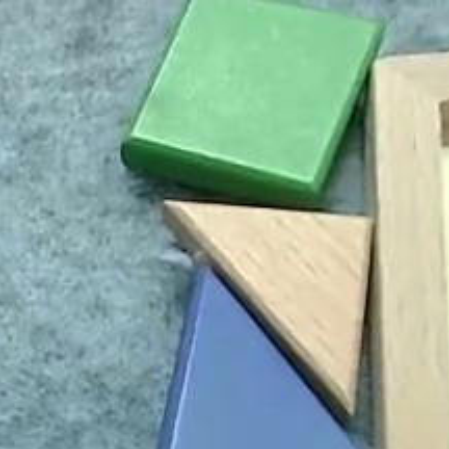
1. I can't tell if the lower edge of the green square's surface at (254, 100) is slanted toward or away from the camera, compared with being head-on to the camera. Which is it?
Toward
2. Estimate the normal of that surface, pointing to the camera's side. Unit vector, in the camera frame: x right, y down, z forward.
x=0.03, y=-0.50, z=-0.86
